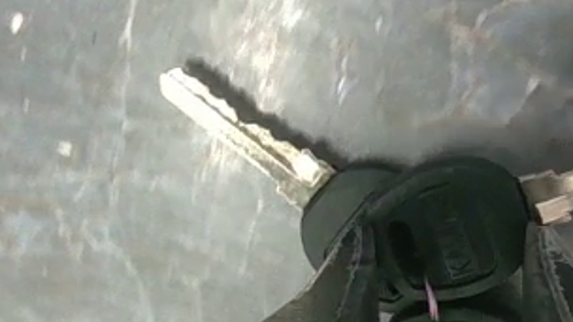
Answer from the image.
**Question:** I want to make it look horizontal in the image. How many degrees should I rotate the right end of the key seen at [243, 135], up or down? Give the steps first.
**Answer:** Ends: right [322, 190]; left [160, 76]
Result: Turn it up by 35 degrees

